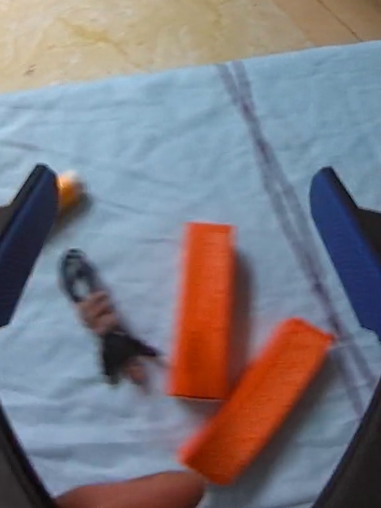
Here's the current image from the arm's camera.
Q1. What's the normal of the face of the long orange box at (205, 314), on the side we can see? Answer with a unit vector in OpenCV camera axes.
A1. (0.02, -0.29, -0.96)

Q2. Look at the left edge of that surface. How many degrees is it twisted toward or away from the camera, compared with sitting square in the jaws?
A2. 0°

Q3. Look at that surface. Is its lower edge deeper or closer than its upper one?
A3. Closer

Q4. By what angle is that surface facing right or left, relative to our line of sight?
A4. Right by 3°

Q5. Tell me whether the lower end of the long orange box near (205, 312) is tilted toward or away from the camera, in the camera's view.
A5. Toward the camera

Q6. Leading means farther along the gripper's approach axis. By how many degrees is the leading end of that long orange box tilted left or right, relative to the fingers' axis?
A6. Right by 8°

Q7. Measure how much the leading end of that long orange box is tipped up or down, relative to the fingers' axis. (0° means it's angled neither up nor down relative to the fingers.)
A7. Up by 32°

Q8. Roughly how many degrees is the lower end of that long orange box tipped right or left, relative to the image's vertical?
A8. Left by 6°

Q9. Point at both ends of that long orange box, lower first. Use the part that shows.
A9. (196, 398) and (213, 223)

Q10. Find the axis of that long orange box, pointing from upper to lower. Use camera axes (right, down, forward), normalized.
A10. (-0.10, 0.95, -0.30)

